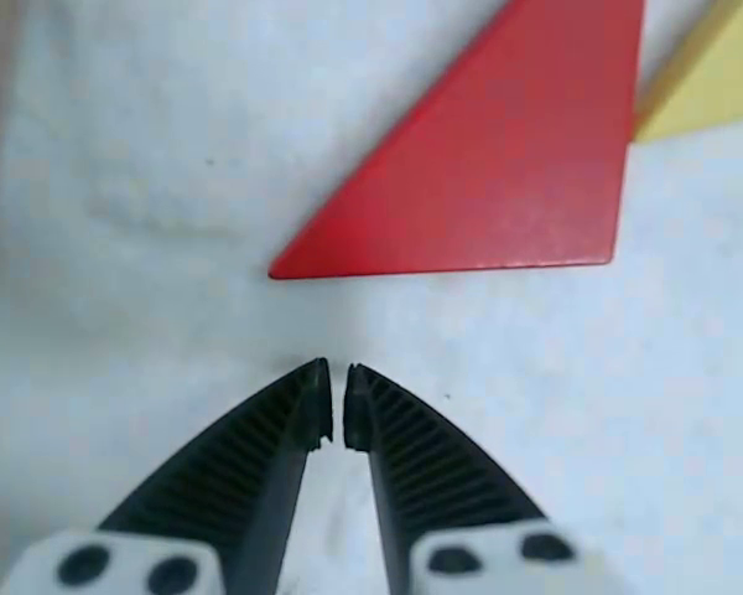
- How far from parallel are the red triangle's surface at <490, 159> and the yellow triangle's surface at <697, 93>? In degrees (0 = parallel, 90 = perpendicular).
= 2 degrees.
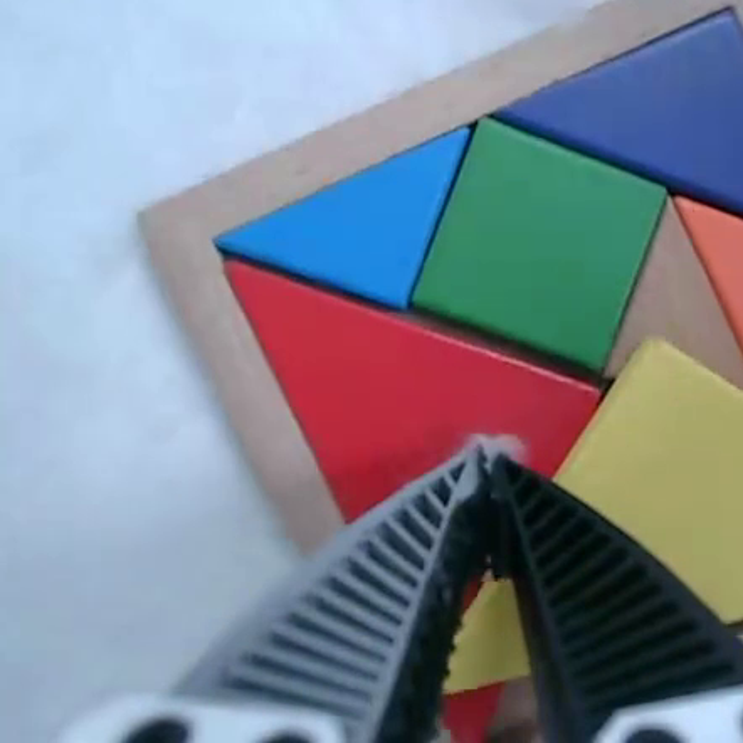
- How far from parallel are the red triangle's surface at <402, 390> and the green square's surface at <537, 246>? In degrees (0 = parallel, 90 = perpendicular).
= 5 degrees.
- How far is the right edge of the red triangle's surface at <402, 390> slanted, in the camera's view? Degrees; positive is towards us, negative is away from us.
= 9
